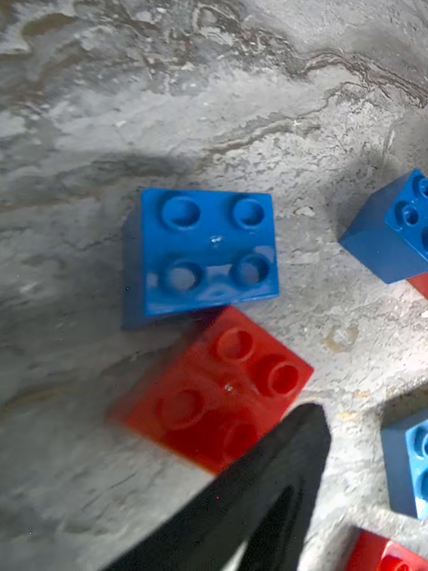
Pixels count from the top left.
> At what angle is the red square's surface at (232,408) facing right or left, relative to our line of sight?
15° right
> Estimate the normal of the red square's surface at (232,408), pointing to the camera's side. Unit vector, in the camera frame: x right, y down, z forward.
[0.22, -0.20, -0.95]
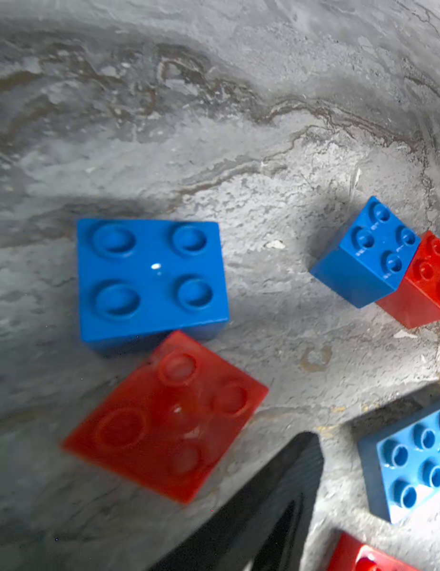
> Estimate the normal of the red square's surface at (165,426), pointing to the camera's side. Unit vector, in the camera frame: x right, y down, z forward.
[0.11, -0.28, -0.95]
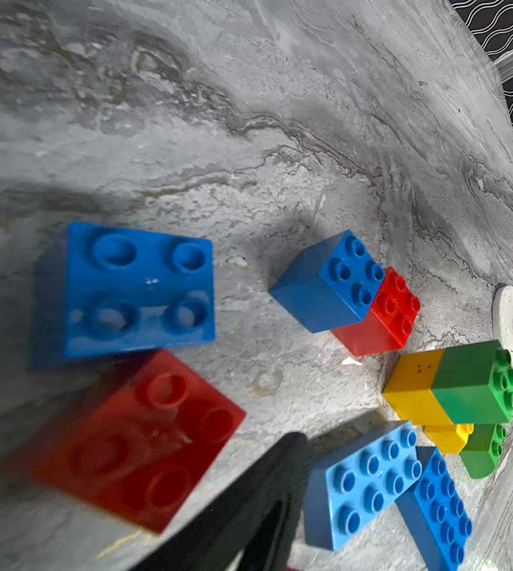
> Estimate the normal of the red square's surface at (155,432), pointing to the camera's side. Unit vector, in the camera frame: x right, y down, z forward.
[0.50, -0.26, -0.83]
